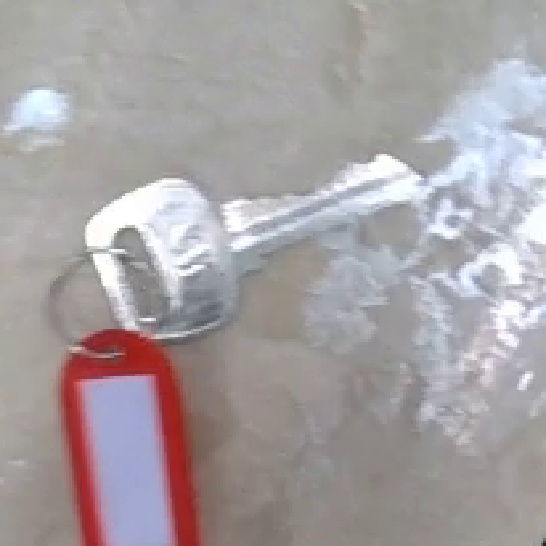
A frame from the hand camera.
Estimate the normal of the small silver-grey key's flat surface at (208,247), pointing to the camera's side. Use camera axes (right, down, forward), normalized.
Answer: [0.07, 0.00, -1.00]
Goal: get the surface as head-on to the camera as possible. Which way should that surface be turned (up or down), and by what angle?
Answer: turn it 1 deg down
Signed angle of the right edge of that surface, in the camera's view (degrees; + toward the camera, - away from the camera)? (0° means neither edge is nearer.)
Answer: -1
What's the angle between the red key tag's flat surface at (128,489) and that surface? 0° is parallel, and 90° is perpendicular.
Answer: 15 deg
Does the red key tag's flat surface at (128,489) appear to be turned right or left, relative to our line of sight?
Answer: left
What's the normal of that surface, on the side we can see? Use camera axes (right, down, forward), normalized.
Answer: [-0.19, 0.00, -0.98]
